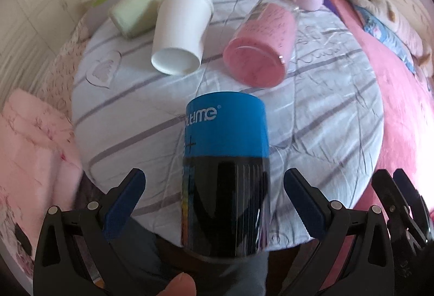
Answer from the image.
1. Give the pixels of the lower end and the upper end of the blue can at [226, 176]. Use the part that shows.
[225, 258] and [225, 91]
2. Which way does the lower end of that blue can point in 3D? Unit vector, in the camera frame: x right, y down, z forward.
[0.00, 0.98, -0.20]
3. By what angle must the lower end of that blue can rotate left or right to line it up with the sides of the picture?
0 degrees.
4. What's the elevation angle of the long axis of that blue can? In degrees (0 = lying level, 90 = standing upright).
1 degree.
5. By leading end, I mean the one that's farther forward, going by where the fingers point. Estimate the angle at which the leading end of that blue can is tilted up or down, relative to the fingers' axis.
Up by 54 degrees.
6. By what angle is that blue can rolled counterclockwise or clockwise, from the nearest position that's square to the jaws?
Clockwise by 1 degree.
